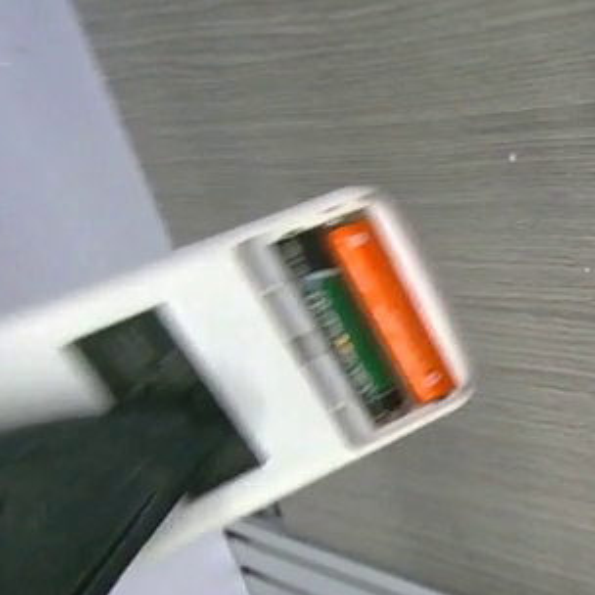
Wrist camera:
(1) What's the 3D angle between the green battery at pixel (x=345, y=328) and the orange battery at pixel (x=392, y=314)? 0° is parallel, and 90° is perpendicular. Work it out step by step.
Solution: Ends: lower (x=392, y=413); upper (x=294, y=236)
Axis, upper to lower (right, down, forward): (0.43, 0.90, 0.00)
Other ends: upper (x=341, y=223); lower (x=440, y=398)
Other axis, lower to upper: (-0.46, -0.89, 0.03)
Result: 2°
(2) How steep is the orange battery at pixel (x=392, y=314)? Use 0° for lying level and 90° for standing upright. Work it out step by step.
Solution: Ends: lower (x=440, y=398); upper (x=341, y=223)
Axis, upper to lower (right, down, forward): (0.46, 0.89, -0.03)
Up: (-0.82, 0.32, -0.47)
Result: 5°
